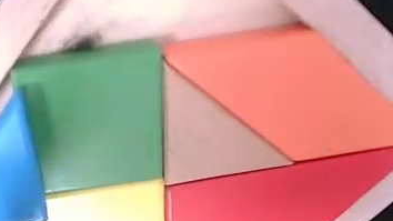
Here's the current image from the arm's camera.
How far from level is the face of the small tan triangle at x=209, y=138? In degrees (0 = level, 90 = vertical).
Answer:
1°
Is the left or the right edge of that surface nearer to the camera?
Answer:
left
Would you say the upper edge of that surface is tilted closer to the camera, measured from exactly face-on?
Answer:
yes
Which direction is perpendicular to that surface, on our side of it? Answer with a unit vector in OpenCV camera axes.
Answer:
(0.32, 0.42, -0.85)
